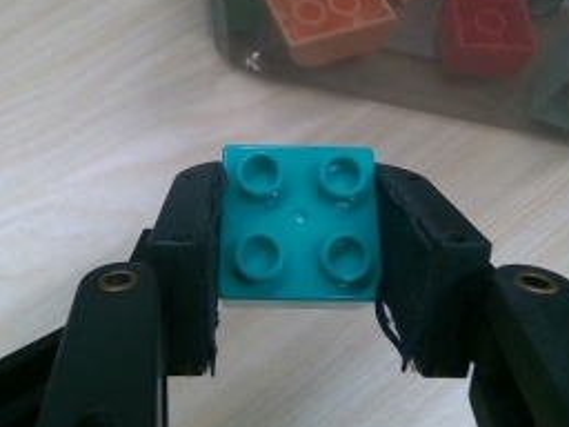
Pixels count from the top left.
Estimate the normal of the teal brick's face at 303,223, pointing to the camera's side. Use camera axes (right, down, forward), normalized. x=0.07, y=-0.26, z=-0.96
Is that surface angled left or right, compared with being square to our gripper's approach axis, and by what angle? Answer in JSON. {"direction": "right", "degrees": 1}
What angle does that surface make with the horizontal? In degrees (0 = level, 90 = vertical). 6°
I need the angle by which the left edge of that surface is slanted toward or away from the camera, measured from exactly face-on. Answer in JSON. {"direction": "toward", "degrees": 7}
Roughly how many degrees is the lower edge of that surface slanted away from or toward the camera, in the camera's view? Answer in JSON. {"direction": "toward", "degrees": 14}
